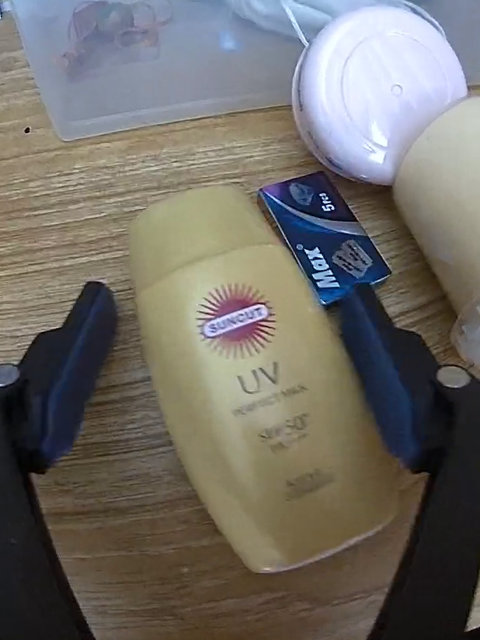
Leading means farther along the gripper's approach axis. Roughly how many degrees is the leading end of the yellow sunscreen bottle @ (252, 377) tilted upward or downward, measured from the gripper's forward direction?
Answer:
37° up
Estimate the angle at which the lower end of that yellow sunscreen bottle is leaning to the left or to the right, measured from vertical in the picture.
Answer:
23° right
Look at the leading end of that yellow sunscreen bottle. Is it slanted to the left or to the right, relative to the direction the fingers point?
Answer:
left
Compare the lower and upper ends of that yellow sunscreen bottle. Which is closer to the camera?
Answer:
lower
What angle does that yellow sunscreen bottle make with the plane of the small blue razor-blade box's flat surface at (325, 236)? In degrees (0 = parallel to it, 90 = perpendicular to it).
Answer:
4°
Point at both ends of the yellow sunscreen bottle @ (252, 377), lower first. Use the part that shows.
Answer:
(331, 555) and (178, 192)
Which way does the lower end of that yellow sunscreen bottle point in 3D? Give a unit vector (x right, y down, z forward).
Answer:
(0.36, 0.88, -0.30)
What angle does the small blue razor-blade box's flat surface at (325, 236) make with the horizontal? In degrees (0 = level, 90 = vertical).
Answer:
3°
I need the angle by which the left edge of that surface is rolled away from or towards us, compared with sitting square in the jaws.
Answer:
2° towards
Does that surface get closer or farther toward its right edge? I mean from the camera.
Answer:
farther
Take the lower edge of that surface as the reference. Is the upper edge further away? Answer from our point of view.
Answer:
yes
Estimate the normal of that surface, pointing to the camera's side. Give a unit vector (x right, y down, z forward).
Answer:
(0.08, -0.41, -0.91)
